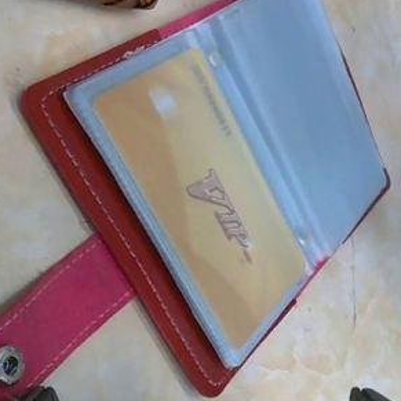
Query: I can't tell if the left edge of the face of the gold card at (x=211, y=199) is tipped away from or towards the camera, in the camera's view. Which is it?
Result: towards the camera
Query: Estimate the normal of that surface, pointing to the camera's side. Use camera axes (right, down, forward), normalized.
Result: [0.68, -0.27, -0.68]
